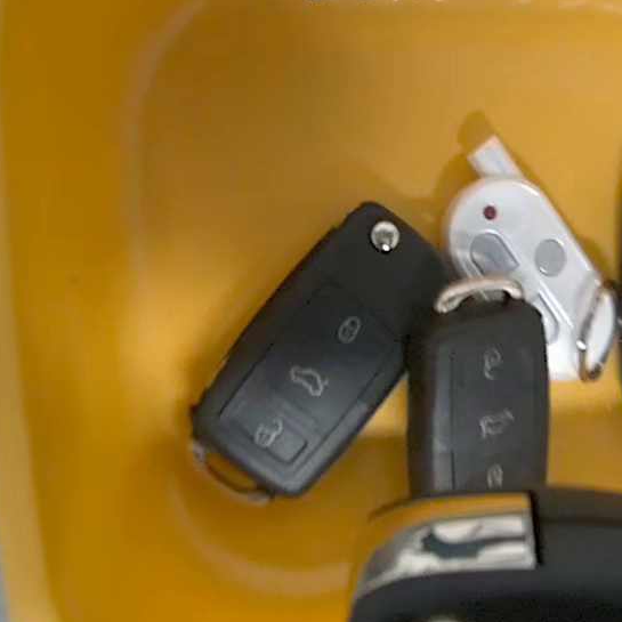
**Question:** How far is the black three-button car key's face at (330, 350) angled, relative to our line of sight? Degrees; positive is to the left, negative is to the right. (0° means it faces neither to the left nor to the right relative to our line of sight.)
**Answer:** -9

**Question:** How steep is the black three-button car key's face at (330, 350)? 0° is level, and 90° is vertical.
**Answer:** 2°

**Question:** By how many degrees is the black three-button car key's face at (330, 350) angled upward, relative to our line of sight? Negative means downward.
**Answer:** -4

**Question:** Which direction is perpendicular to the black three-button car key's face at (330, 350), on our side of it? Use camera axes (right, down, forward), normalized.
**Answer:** [0.14, 0.02, -0.99]

